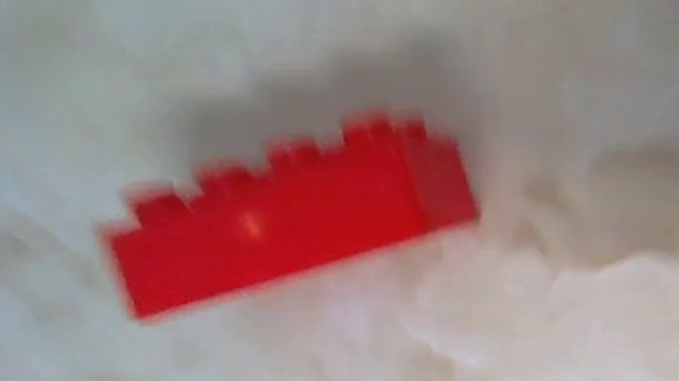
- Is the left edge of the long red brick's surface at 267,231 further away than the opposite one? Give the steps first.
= Normal (right, down, forward): (-0.46, 0.08, -0.89)
Result: yes
